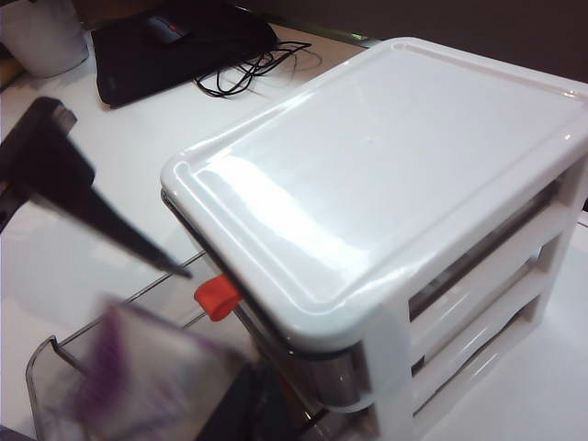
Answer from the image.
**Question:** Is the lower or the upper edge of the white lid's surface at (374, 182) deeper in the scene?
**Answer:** the upper edge

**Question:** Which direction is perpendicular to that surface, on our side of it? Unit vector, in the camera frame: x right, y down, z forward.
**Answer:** (-0.21, -0.69, -0.69)

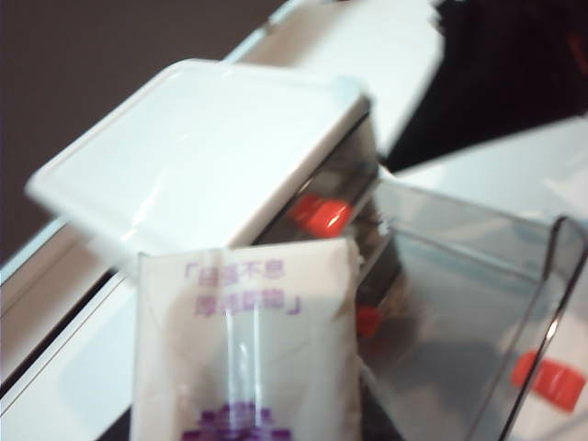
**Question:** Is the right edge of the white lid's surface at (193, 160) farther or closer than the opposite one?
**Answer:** closer

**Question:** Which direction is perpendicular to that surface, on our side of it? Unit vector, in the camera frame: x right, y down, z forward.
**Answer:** (-0.32, -0.65, -0.69)

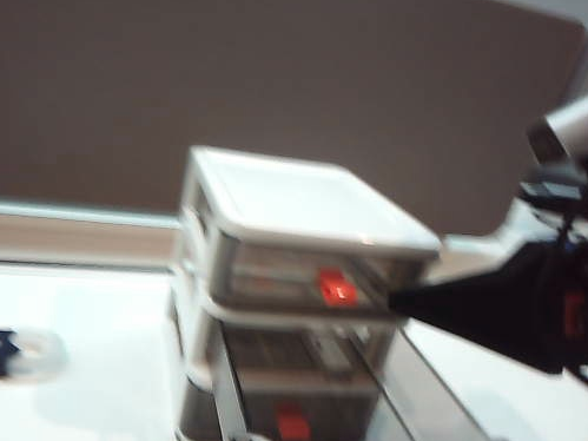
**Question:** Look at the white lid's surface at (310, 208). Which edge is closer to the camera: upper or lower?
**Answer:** the lower edge

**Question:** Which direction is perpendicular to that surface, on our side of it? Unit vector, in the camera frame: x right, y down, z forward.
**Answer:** (0.22, -0.93, -0.30)

